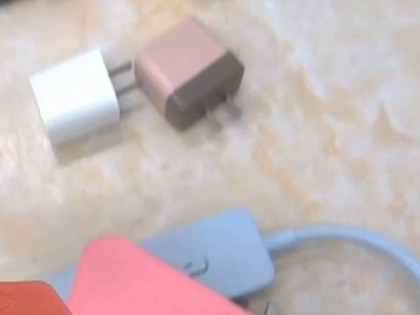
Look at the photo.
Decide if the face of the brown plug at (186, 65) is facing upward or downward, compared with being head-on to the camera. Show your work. Normal (right, down, forward): x=0.06, y=-0.41, z=-0.91
Result: up
